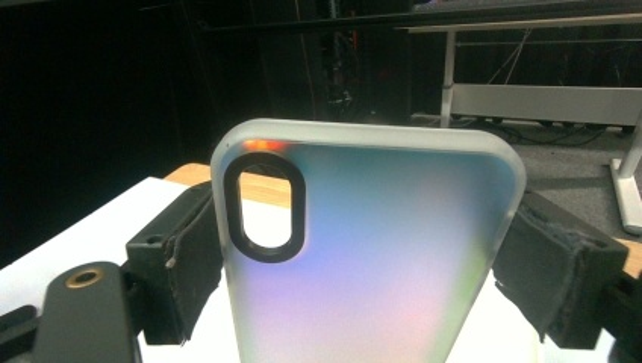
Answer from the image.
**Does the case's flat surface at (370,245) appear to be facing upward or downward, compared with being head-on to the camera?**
Down.

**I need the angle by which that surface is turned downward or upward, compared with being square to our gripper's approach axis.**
Down by 10 degrees.

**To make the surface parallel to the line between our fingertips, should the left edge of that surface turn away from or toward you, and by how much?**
Turn it toward me by 2 degrees.

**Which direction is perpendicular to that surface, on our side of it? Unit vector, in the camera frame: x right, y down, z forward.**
x=-0.02, y=0.48, z=-0.88

